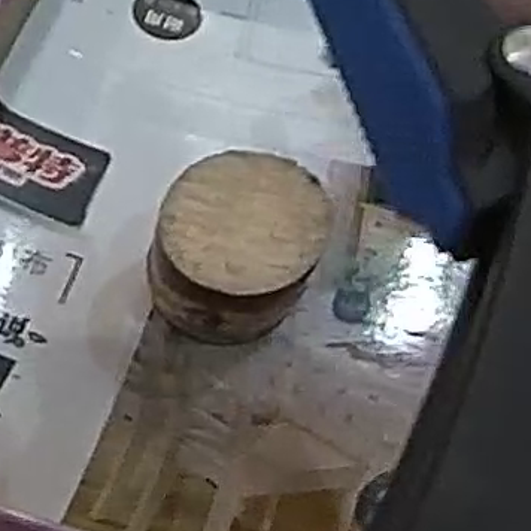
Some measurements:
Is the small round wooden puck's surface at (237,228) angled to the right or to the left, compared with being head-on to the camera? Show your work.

Normal (right, down, forward): [0.16, -0.39, -0.91]
Result: To the right.

